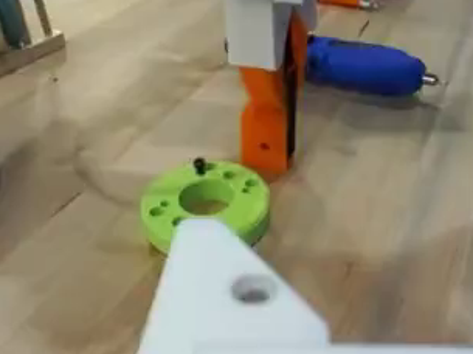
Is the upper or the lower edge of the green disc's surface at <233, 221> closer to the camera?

Lower

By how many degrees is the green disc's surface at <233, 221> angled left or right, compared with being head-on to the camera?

Left by 5°

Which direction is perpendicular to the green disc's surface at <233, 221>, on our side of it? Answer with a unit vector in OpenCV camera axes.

[-0.05, -0.77, -0.63]

